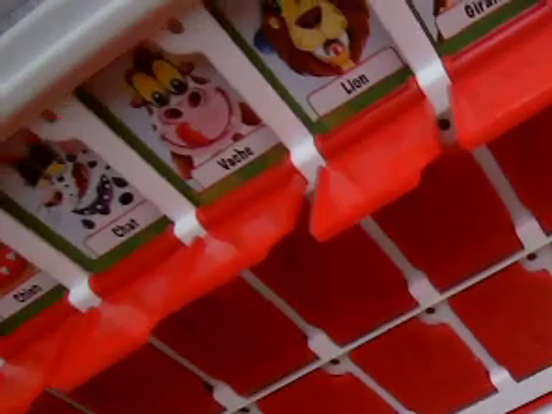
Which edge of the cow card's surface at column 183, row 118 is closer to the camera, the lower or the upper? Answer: the upper edge
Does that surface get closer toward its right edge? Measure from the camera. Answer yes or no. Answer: yes
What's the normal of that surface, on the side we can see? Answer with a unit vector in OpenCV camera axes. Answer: x=-0.11, y=0.49, z=-0.87
